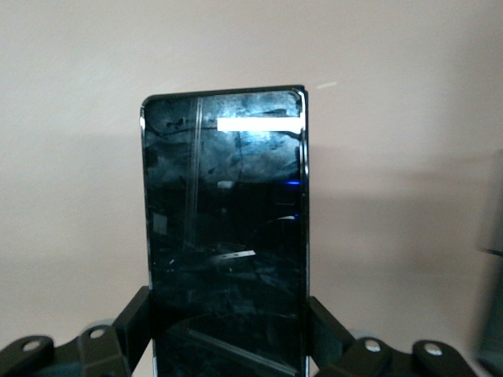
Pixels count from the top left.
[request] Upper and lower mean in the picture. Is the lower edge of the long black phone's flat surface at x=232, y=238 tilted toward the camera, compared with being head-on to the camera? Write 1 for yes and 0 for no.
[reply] 0
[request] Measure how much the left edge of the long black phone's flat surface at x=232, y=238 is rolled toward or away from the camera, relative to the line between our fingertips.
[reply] 7° away from the camera
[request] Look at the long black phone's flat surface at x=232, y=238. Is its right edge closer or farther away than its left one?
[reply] closer
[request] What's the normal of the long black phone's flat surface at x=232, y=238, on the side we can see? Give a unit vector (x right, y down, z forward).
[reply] (-0.12, 0.08, -0.99)
